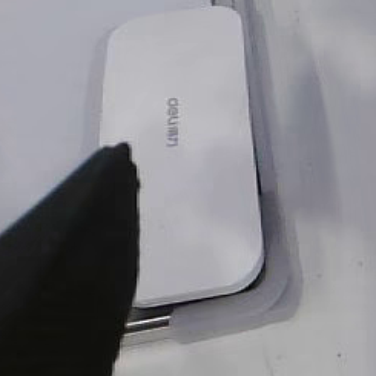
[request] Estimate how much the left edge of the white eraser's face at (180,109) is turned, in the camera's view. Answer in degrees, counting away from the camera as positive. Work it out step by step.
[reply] Normal (right, down, forward): [-0.24, -0.47, -0.85]
Result: 17
